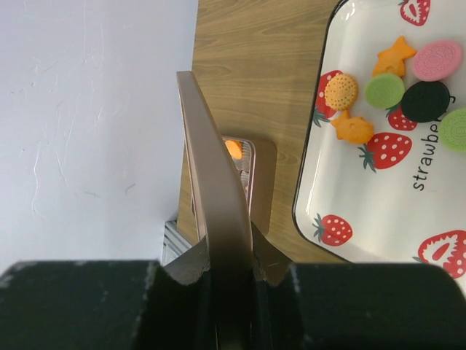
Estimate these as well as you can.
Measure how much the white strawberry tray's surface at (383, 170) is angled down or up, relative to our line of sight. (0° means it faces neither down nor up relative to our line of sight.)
down by 4°
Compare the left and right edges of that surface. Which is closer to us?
right
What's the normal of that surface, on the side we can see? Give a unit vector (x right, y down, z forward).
[-0.79, 0.07, -0.61]
